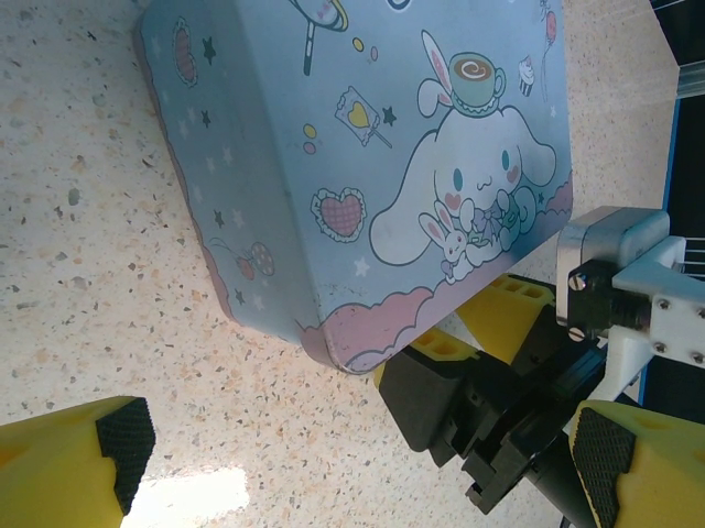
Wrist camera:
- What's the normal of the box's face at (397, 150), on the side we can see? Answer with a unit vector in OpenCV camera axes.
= (0.65, 0.07, -0.76)
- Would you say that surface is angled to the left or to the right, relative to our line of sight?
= right
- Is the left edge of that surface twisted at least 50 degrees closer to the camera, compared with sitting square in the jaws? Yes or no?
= no
